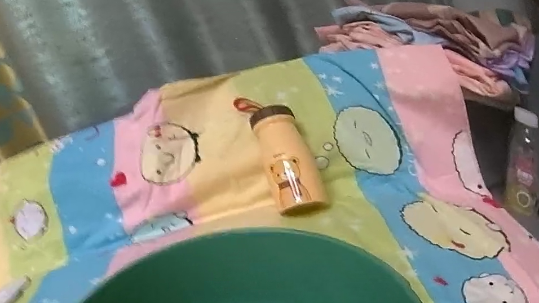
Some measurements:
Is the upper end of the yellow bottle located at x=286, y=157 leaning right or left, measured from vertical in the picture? Left.
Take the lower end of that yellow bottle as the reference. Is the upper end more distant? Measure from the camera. Yep.
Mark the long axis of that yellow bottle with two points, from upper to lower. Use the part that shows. x=266, y=106 and x=303, y=210
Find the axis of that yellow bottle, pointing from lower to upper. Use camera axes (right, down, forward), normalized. [-0.26, -0.87, 0.42]
